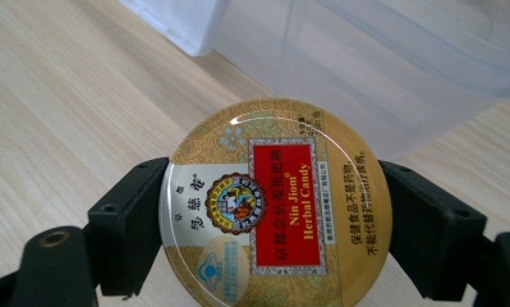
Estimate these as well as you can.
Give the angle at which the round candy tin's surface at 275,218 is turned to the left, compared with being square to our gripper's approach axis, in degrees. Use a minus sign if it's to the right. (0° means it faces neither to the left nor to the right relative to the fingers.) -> 2
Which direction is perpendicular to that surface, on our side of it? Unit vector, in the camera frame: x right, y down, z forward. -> (0.03, -0.25, -0.97)
